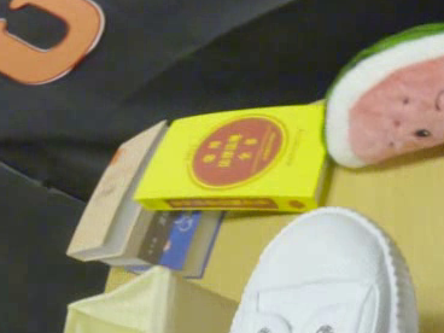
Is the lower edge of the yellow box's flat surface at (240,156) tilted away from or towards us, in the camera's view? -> towards
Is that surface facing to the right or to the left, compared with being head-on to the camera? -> left
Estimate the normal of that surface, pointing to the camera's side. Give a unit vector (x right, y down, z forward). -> [-0.42, -0.59, -0.69]
